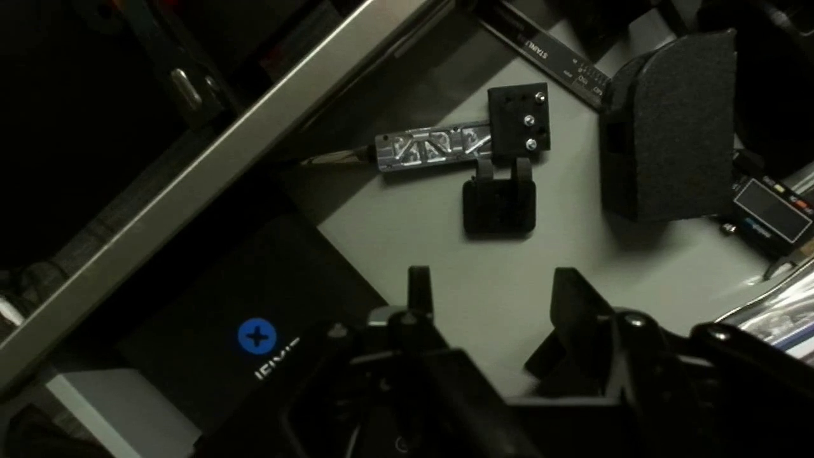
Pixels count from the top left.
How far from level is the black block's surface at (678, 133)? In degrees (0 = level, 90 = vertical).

2 degrees

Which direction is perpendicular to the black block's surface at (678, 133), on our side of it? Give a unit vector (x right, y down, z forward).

[-0.04, 0.22, -0.97]

